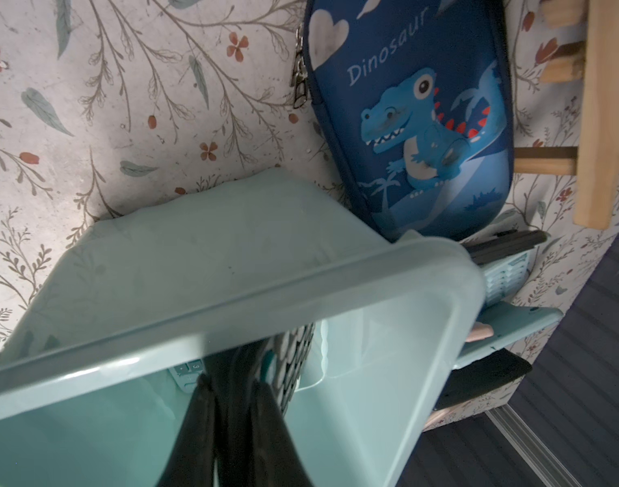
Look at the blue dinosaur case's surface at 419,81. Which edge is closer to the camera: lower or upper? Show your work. Normal (right, down, forward): (0.35, 0.52, -0.77)
Result: The upper edge.
